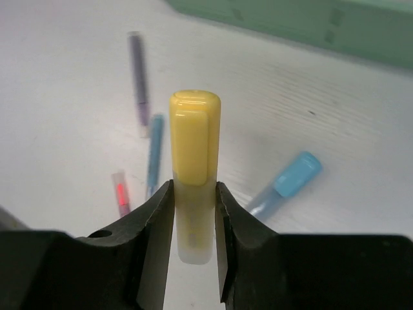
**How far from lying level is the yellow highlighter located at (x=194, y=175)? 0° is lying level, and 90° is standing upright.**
26°

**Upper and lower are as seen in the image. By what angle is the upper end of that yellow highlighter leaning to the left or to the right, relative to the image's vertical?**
1° to the right

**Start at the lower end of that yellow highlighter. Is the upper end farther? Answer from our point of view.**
no

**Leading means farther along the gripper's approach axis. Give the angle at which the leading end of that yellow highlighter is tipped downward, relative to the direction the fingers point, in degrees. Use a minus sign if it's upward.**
-72

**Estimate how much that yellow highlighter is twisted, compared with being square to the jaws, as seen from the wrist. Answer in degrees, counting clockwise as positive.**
2

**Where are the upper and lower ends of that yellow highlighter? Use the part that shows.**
(x=196, y=90) and (x=193, y=264)

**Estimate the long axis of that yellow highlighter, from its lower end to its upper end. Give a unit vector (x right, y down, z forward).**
x=0.04, y=-0.84, z=-0.54

